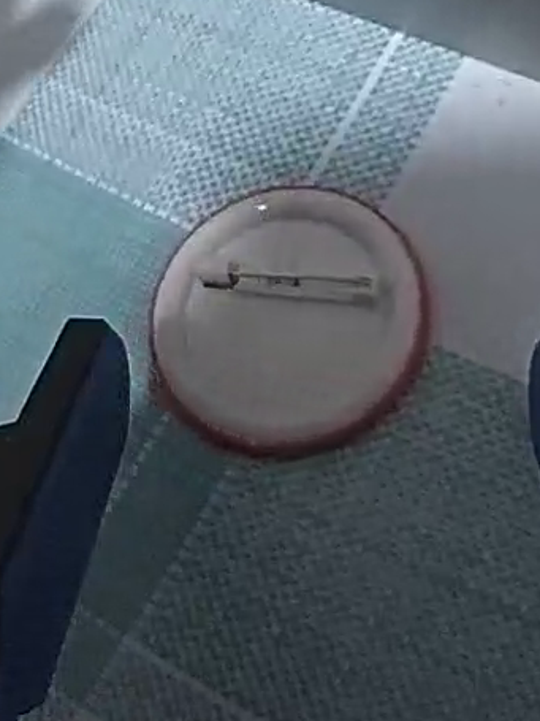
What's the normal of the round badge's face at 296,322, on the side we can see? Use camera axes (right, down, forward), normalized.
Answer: x=-0.24, y=-0.25, z=-0.94
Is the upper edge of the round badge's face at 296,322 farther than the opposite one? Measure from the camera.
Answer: Yes.
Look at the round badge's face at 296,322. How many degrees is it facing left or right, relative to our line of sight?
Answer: 13 degrees left.
